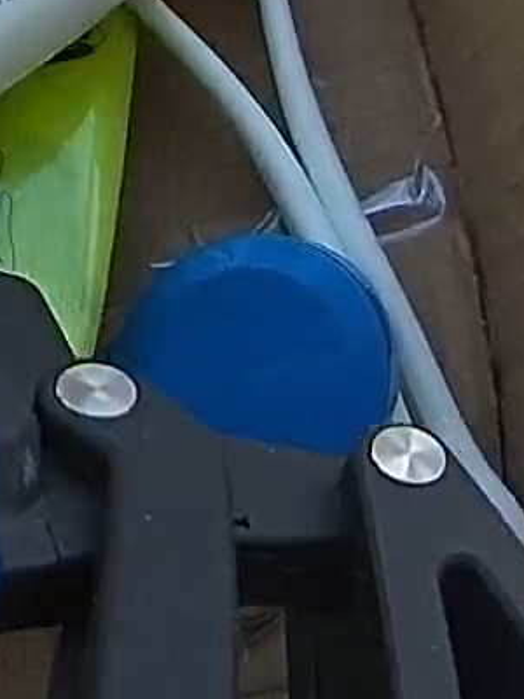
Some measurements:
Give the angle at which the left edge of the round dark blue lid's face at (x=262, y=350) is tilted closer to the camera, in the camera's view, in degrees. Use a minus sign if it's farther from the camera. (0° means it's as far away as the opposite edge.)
-7
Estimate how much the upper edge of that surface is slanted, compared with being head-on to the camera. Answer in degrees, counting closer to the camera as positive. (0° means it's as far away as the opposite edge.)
0
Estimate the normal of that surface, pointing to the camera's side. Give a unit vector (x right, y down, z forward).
x=-0.12, y=0.00, z=-0.99
